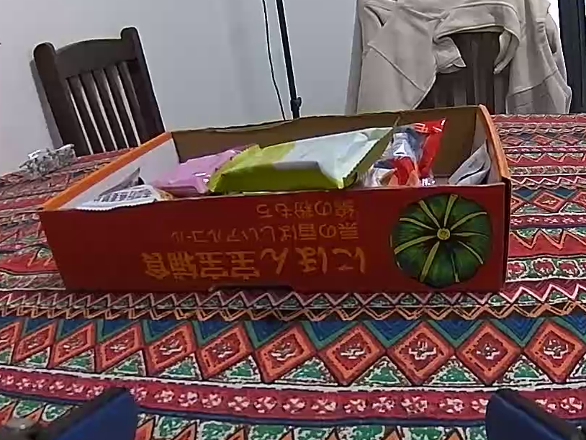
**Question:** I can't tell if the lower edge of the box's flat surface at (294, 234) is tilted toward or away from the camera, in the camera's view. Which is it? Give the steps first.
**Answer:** Normal (right, down, forward): (-0.24, 0.45, -0.86)
Result: Away

